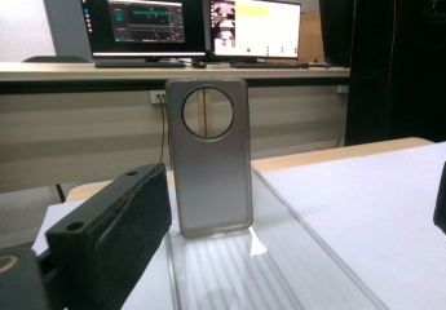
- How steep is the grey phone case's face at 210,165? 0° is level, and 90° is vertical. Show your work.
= Normal (right, down, forward): x=0.12, y=0.25, z=-0.96
Up: x=-0.03, y=-0.94, z=-0.35
Result: 84 degrees.
